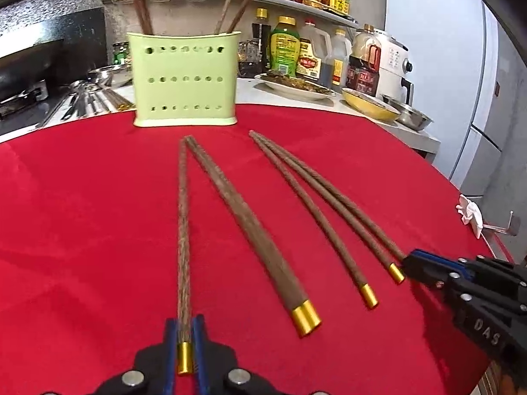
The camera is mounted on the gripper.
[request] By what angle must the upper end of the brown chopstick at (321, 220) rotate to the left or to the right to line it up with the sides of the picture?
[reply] turn it 35° right
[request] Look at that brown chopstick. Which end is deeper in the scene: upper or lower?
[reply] upper
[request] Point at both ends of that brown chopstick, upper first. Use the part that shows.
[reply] (256, 140) and (374, 307)
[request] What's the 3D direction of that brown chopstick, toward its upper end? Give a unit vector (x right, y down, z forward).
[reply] (-0.35, -0.58, 0.74)
